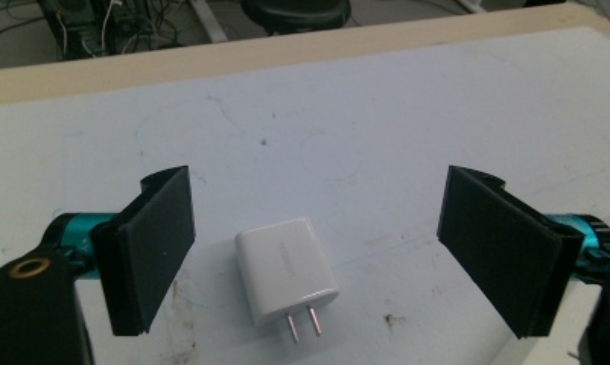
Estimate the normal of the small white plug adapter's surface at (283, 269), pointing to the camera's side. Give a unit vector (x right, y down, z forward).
x=0.09, y=-0.60, z=-0.79
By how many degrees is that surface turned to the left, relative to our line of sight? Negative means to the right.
-2
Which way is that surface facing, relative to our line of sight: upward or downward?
Upward.
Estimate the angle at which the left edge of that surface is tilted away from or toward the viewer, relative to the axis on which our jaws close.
Toward the viewer by 3 degrees.
